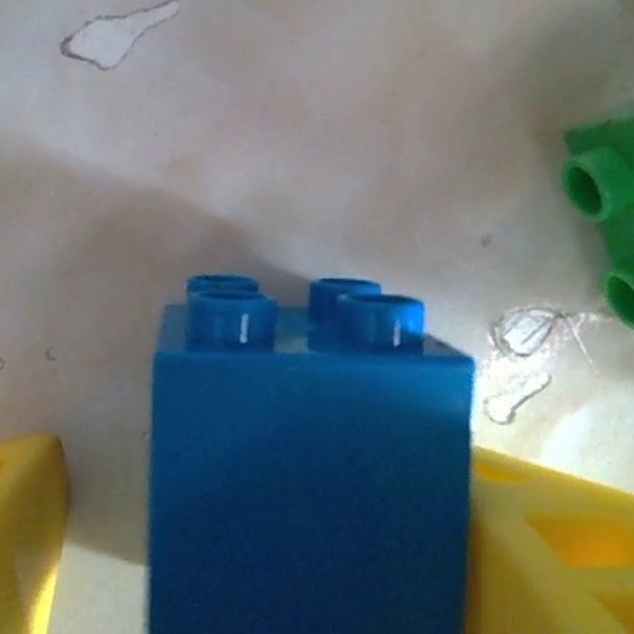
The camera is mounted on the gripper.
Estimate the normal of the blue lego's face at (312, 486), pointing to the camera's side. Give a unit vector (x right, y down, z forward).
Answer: [0.17, 0.19, -0.97]
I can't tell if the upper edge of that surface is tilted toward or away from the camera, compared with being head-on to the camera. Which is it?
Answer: toward the camera
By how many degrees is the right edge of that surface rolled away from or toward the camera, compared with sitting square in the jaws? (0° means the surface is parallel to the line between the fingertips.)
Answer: away from the camera by 3 deg
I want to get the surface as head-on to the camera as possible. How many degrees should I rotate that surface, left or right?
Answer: turn it left by 10 deg
